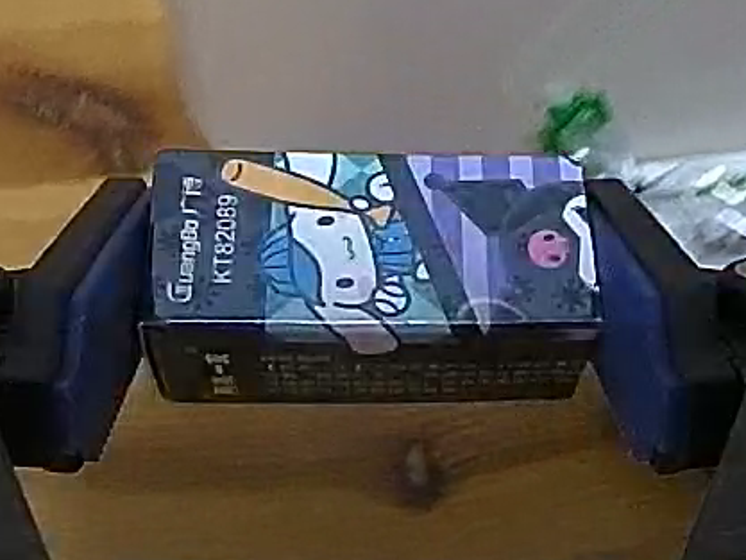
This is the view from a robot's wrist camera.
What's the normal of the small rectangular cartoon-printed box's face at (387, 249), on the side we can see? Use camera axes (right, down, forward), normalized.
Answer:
[0.00, -0.57, -0.82]
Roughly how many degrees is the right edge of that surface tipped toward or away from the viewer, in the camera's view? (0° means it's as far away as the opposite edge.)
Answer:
0°
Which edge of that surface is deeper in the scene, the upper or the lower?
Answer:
upper
